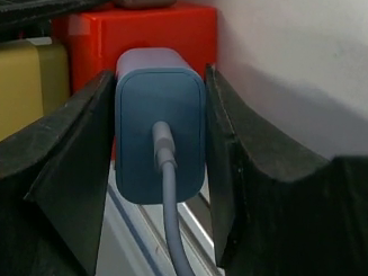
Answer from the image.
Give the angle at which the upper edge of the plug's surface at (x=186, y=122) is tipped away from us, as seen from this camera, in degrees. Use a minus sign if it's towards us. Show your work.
Normal (right, down, forward): (0.11, 0.31, -0.94)
Result: -16
